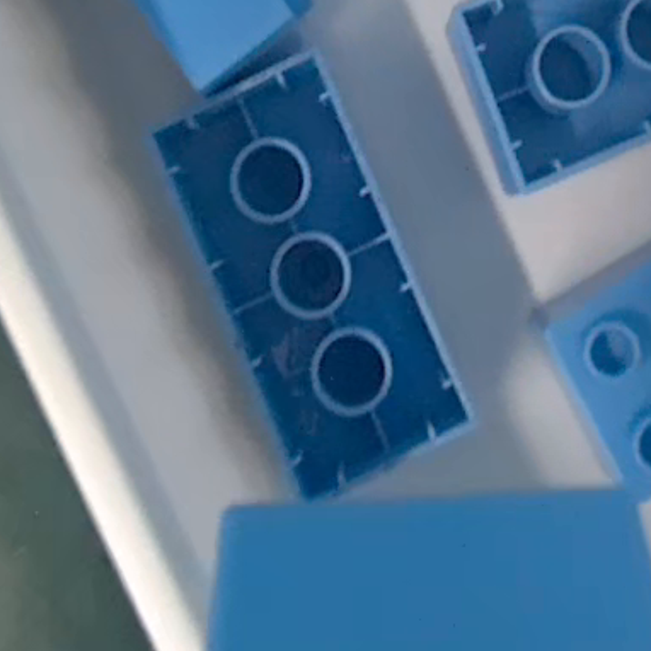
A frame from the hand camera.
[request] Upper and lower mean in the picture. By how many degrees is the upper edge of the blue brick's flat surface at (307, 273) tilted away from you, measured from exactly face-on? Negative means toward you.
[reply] -1
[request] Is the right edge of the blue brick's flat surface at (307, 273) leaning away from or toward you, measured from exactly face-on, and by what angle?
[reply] Away from me by 1°
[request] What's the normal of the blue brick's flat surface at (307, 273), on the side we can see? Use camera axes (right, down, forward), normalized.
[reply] (0.03, 0.05, -1.00)
